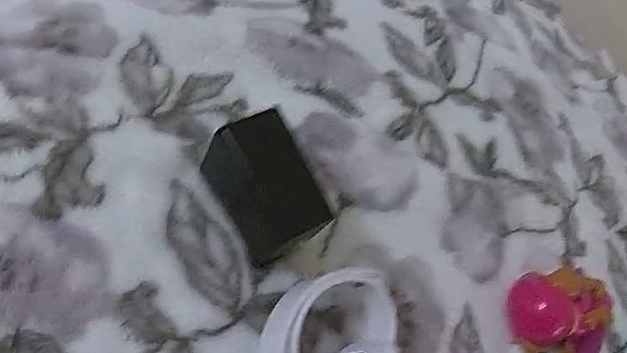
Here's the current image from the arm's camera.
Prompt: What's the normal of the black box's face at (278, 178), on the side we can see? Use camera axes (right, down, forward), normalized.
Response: x=0.40, y=-0.37, z=-0.84

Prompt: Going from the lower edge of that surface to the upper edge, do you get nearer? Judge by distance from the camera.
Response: No

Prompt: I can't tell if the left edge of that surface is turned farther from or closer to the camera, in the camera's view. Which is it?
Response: Closer to the camera

